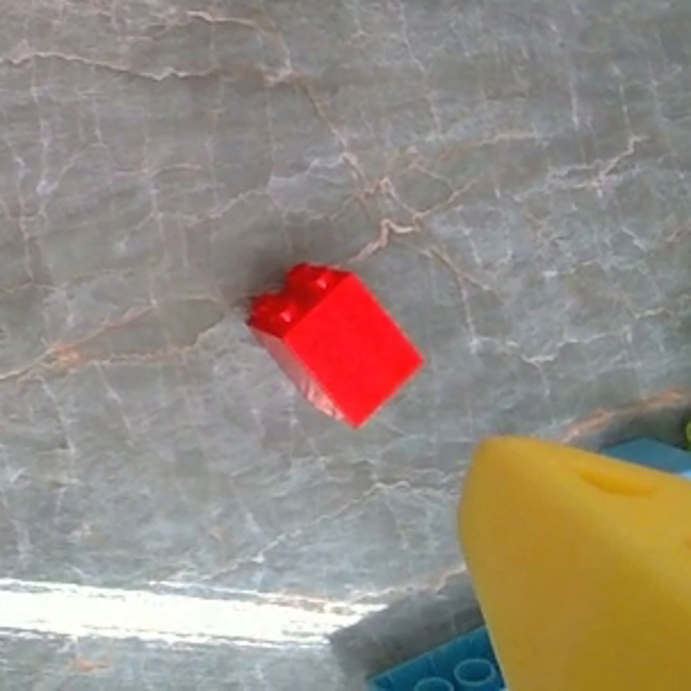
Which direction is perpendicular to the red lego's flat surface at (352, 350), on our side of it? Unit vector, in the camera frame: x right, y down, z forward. x=0.42, y=0.15, z=-0.89
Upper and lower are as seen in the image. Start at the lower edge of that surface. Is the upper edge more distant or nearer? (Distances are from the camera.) nearer
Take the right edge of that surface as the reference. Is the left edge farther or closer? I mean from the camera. closer
